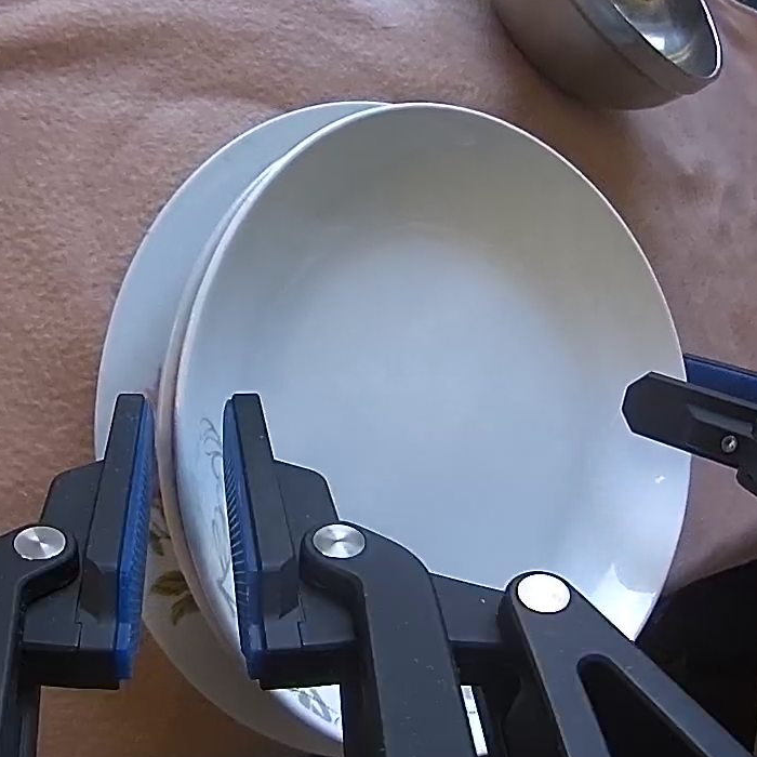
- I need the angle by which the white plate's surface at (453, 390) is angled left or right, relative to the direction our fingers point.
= right by 18 deg
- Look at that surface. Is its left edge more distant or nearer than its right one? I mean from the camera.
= nearer
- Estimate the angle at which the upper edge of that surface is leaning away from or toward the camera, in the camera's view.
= away by 2 deg
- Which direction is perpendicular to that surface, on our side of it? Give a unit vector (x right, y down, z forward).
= [0.54, -0.04, -0.84]
